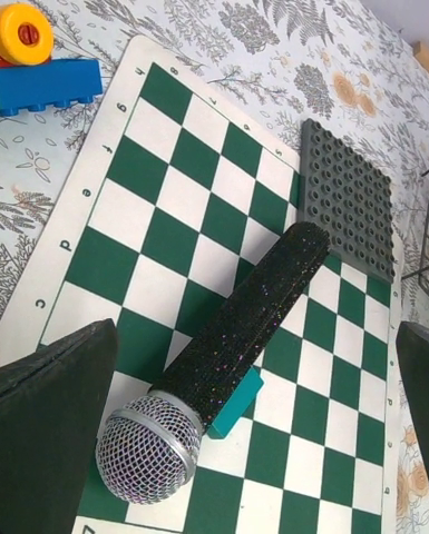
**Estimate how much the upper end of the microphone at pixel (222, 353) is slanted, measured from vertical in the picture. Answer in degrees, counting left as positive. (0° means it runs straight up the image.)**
-37

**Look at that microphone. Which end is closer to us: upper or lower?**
the lower end

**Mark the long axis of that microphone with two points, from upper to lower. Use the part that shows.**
(317, 225) and (115, 496)

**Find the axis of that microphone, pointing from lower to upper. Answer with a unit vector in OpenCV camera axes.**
[0.51, -0.54, 0.67]

